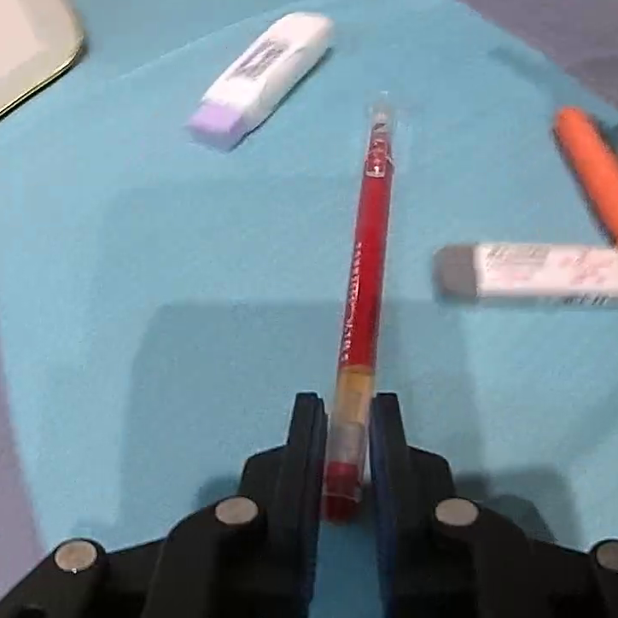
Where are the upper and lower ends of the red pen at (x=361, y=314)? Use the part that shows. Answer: (x=383, y=105) and (x=338, y=521)
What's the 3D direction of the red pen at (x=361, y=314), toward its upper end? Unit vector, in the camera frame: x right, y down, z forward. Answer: [0.15, -0.85, 0.51]
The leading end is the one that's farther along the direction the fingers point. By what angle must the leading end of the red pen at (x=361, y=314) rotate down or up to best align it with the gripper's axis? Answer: Turn it 40° down
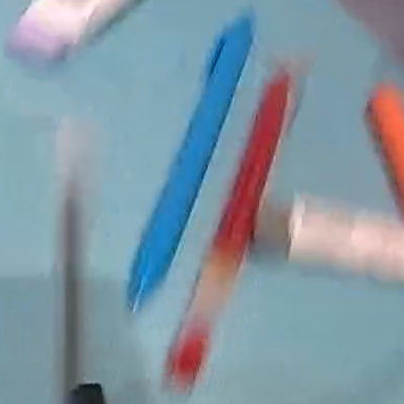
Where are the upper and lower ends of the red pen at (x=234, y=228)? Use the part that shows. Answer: (x=287, y=67) and (x=173, y=387)
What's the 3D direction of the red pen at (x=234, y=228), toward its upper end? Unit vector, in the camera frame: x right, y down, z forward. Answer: [0.30, -0.74, 0.60]
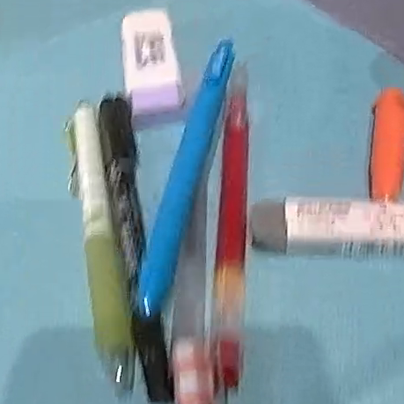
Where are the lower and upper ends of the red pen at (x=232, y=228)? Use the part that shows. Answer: (x=225, y=390) and (x=238, y=67)
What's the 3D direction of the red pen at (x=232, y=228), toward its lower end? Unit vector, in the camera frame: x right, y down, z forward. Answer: [-0.06, 0.78, -0.63]
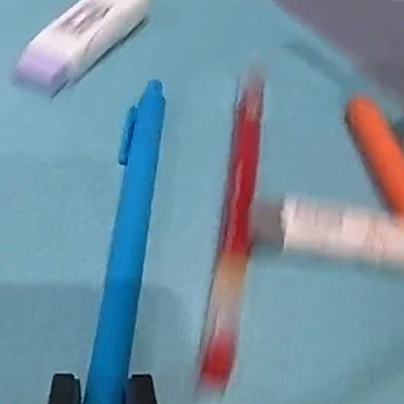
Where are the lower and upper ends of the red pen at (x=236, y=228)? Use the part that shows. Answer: (x=211, y=388) and (x=252, y=66)
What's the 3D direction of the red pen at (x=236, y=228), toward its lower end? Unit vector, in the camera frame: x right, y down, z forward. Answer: [-0.14, 0.75, -0.65]
